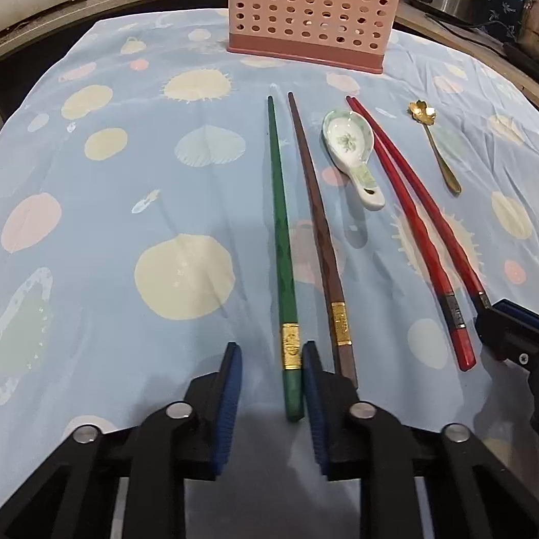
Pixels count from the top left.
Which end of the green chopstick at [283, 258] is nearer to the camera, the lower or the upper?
lower
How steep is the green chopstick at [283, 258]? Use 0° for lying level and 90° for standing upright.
1 degree
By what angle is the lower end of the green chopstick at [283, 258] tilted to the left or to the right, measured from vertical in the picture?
right by 5 degrees
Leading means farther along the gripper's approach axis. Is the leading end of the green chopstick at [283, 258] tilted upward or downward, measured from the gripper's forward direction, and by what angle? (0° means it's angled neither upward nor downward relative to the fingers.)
up by 42 degrees
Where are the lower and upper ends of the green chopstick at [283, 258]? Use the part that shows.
[295, 421] and [269, 95]
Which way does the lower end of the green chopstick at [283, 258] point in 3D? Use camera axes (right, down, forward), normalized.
x=0.04, y=0.84, z=-0.54
